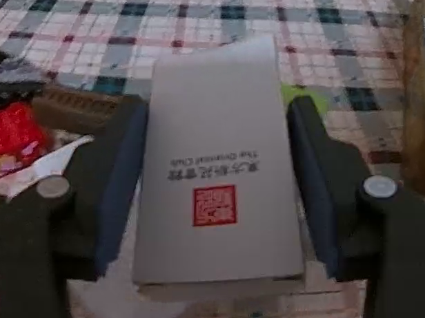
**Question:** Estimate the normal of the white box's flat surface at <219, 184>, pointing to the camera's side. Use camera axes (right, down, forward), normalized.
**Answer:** (-0.19, -0.50, -0.85)

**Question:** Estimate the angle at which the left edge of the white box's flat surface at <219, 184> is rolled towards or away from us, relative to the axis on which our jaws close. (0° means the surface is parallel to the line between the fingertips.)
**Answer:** Away by 11°.

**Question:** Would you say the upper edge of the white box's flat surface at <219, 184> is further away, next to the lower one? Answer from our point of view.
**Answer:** Yes.

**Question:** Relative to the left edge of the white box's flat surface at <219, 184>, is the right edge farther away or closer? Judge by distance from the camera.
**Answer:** Closer.

